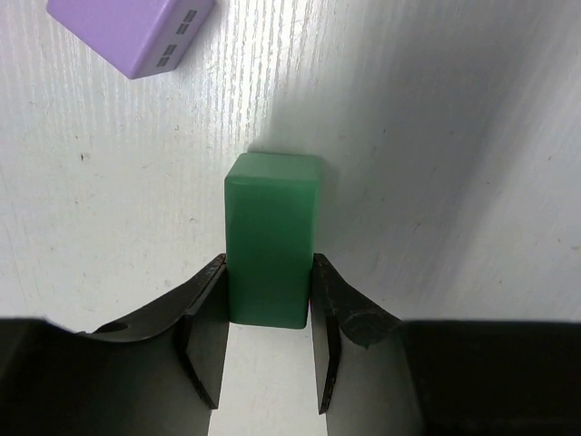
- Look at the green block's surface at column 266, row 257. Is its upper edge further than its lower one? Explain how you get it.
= Normal (right, down, forward): [-0.07, 0.40, -0.91]
Result: no
